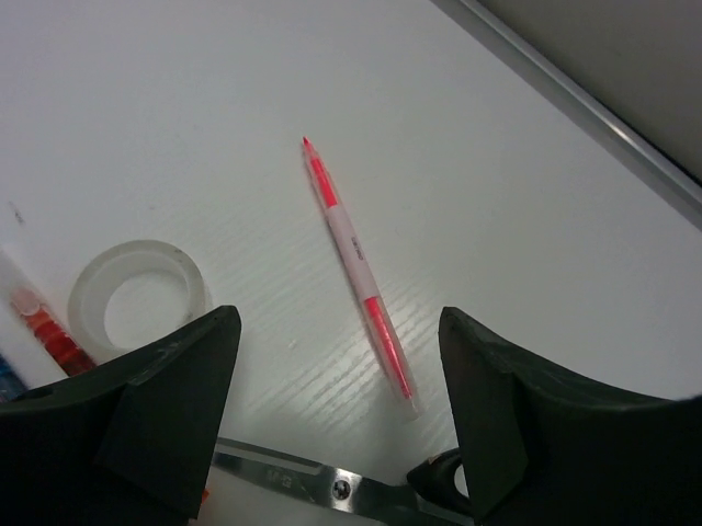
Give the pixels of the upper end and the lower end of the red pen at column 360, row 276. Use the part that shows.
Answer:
column 306, row 137 and column 415, row 417
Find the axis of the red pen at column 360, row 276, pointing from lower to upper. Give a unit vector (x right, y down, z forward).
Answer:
x=-0.34, y=-0.89, z=0.31
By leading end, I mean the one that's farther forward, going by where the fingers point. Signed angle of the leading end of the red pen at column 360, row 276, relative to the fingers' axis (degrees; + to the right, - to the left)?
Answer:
-21
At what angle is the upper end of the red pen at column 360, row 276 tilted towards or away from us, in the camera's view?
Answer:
Away by 18°.
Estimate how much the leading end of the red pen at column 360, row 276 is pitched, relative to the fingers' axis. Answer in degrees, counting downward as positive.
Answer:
-21
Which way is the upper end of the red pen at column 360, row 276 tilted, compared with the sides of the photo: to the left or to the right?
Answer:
Left.
